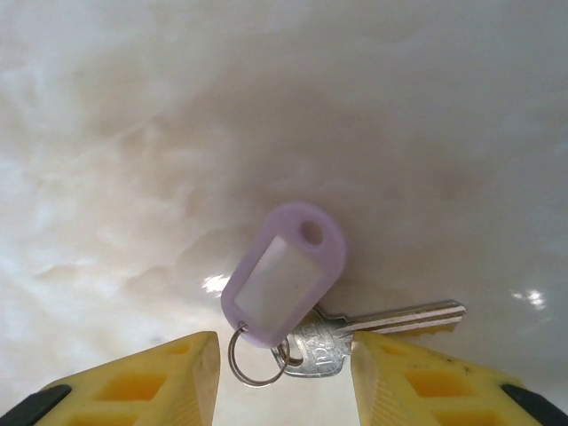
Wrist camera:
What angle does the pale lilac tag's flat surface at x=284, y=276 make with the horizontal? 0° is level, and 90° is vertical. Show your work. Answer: Normal (right, down, forward): x=-0.28, y=0.17, z=-0.95
Up: x=-0.29, y=0.30, z=-0.91
Result: 8°
